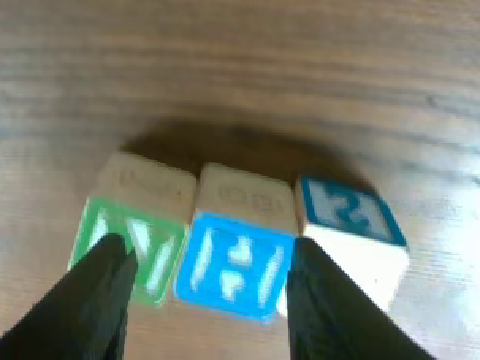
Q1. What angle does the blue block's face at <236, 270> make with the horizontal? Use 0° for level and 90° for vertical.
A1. 1 degree.

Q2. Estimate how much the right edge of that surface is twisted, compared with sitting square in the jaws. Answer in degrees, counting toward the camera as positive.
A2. 4

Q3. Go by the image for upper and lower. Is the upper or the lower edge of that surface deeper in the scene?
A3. Lower.

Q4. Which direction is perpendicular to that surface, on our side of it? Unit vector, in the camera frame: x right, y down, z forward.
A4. [-0.01, 0.45, -0.89]

